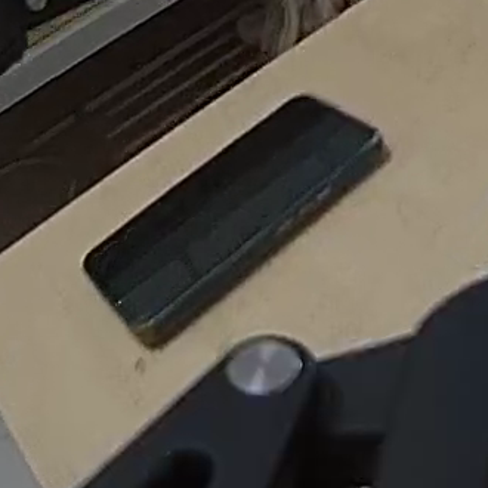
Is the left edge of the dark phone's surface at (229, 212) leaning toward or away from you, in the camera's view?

away

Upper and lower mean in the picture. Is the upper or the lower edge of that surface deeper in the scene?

upper

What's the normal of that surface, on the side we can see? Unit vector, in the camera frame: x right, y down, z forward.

(-0.41, -0.67, -0.61)

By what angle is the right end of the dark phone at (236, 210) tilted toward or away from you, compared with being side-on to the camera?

away by 11°

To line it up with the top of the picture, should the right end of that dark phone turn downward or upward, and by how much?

turn it down by 39°

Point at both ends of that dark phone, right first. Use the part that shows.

(362, 110) and (113, 310)

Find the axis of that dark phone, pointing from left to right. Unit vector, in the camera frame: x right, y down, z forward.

(0.76, -0.62, 0.17)

